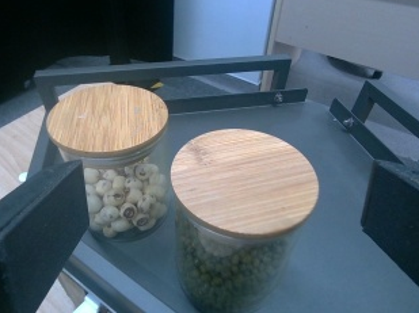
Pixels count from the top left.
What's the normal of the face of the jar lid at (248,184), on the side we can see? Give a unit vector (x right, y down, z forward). [0.05, -0.74, -0.67]
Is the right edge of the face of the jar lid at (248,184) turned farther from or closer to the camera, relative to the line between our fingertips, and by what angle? 1° farther.
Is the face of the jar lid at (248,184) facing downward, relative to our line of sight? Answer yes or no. No.
